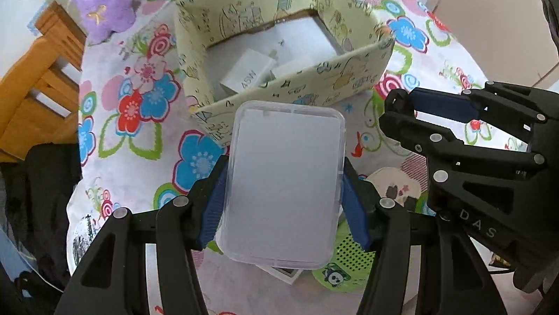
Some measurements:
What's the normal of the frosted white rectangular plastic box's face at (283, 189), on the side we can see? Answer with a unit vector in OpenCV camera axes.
[0.02, -0.05, -1.00]
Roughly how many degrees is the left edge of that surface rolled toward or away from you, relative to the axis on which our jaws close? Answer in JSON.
{"direction": "toward", "degrees": 1}
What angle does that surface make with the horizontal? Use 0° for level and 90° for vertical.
8 deg
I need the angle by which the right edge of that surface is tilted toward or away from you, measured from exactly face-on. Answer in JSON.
{"direction": "away", "degrees": 2}
